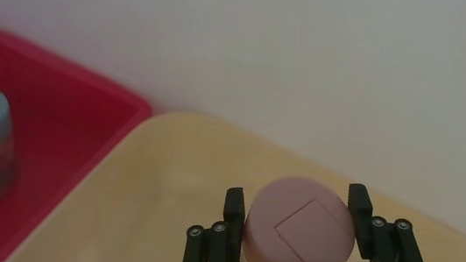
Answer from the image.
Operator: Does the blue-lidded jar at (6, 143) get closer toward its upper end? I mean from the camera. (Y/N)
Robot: Y
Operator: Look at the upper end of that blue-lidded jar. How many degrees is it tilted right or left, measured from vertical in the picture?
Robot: 2 degrees left.
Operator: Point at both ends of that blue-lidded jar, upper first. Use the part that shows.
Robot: (4, 93) and (8, 193)
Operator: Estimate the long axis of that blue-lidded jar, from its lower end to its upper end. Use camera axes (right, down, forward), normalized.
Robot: (0.33, -0.73, -0.60)
